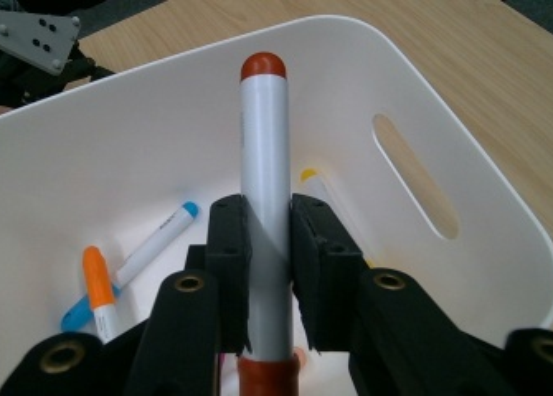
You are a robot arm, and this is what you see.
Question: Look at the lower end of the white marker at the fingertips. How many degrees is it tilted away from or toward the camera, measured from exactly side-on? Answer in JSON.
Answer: {"direction": "toward", "degrees": 7}

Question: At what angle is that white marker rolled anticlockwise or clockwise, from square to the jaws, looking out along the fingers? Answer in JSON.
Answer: {"direction": "anticlockwise", "degrees": 1}

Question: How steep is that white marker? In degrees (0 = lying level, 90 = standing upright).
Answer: 19 degrees

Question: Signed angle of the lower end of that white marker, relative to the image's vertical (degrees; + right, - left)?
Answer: 2

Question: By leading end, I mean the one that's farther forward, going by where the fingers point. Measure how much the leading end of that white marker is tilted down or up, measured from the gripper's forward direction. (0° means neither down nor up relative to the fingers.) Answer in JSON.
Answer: {"direction": "up", "degrees": 65}

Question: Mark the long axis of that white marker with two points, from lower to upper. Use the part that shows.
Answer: x=272, y=360 and x=263, y=53

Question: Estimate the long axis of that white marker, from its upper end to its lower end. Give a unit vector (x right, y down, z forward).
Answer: [0.03, 0.99, -0.13]

